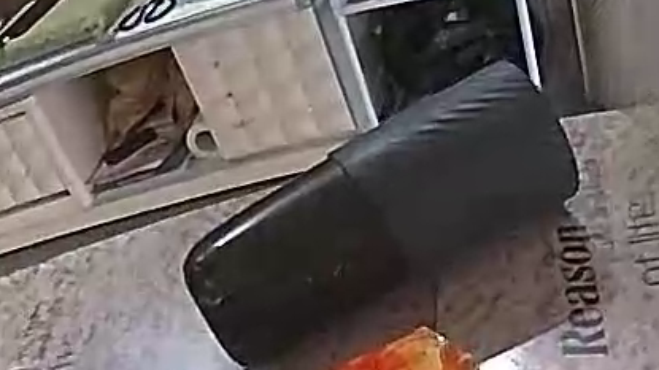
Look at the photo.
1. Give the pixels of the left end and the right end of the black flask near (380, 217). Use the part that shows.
(210, 331) and (558, 115)
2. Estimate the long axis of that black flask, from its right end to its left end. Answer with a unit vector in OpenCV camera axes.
x=-0.85, y=0.53, z=-0.06
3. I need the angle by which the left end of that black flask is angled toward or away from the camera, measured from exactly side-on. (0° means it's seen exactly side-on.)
Toward the camera by 5 degrees
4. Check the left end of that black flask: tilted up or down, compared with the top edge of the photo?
Down
